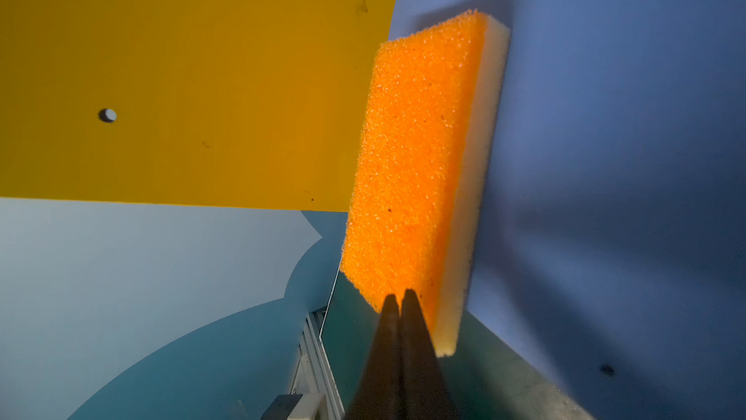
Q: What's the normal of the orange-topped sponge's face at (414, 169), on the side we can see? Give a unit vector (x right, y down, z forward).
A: x=-0.82, y=-0.03, z=-0.57
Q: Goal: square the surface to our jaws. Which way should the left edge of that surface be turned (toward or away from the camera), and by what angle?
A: Turn it 52 degrees toward the camera.
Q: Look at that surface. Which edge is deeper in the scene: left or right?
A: The left edge.
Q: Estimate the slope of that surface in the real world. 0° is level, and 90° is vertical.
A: 4 degrees.
